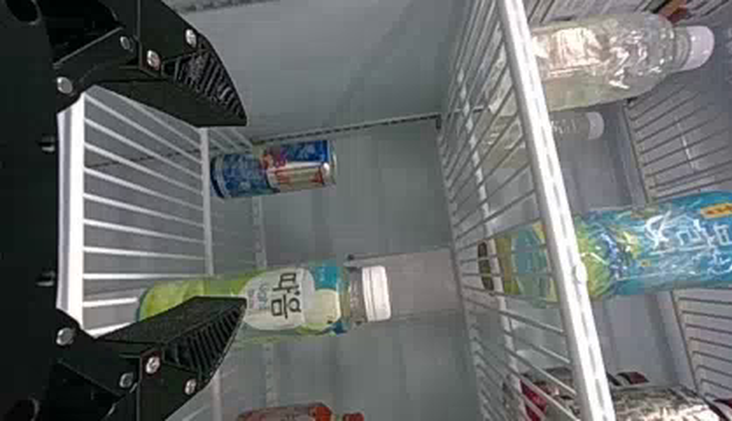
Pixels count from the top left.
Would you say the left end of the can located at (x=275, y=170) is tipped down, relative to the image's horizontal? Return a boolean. true
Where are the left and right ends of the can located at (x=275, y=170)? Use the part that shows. (x=211, y=180) and (x=335, y=161)
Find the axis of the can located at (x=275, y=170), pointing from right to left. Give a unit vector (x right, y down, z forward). [-0.99, 0.15, 0.06]
